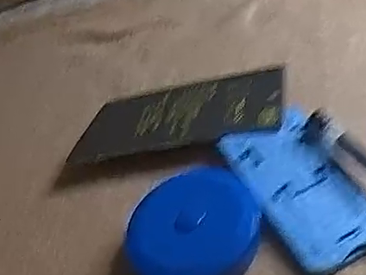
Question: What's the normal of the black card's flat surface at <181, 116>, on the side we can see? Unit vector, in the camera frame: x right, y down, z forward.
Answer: [-0.26, -0.78, -0.57]

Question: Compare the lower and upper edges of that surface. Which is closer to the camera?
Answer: The lower edge

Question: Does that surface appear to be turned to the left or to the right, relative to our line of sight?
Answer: To the left

